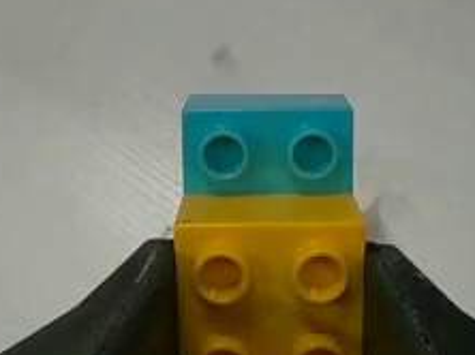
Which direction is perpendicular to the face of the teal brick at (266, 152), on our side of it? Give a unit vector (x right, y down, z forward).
x=-0.04, y=0.02, z=-1.00
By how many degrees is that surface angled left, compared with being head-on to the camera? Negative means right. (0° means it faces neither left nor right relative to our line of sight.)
0
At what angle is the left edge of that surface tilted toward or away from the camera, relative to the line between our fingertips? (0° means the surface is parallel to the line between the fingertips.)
1 deg toward
